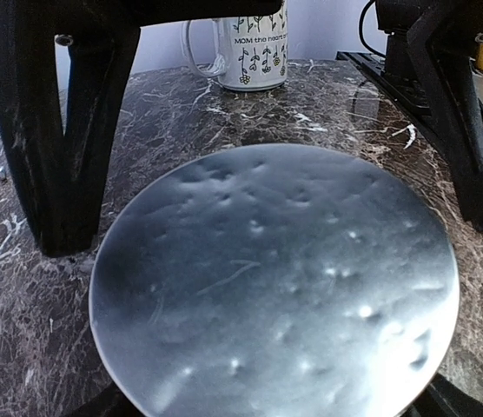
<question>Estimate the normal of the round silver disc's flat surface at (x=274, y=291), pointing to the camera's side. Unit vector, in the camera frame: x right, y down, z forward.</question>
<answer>x=-0.11, y=-0.68, z=-0.73</answer>
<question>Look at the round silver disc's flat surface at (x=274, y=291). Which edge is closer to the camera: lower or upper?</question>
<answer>Lower.</answer>
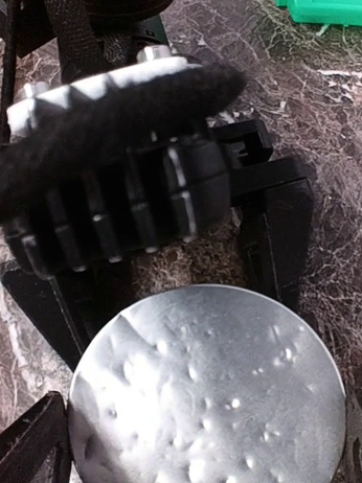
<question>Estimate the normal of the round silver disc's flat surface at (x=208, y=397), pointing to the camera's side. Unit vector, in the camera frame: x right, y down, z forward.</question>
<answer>x=-0.05, y=-0.43, z=-0.90</answer>
